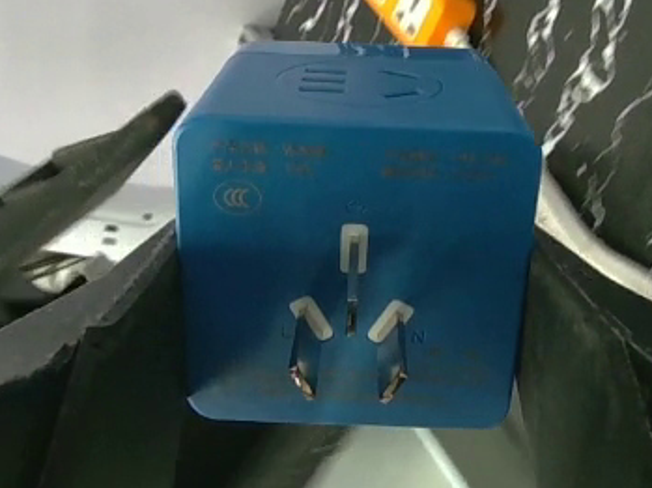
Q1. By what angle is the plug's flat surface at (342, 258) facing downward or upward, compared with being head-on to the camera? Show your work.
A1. Normal (right, down, forward): (-0.08, 0.43, -0.90)
Result: 26 degrees downward

